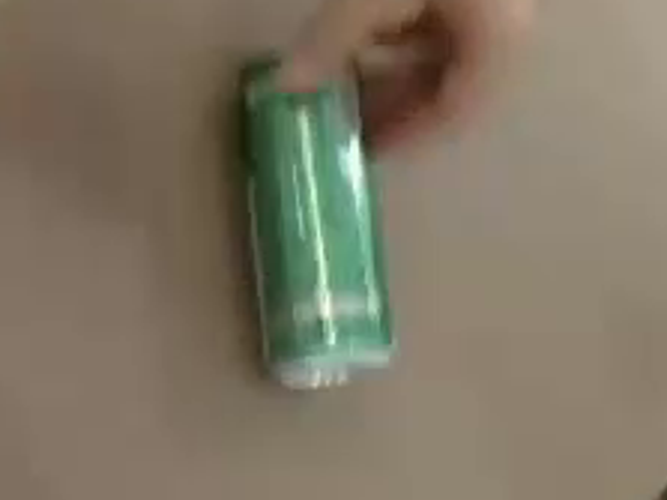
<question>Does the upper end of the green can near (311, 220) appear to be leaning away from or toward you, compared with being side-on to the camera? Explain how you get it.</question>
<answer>Ends: upper (287, 56); lower (335, 384)
Axis, lower to upper (right, down, forward): x=-0.15, y=-0.96, z=0.25
Result: Away from me.</answer>
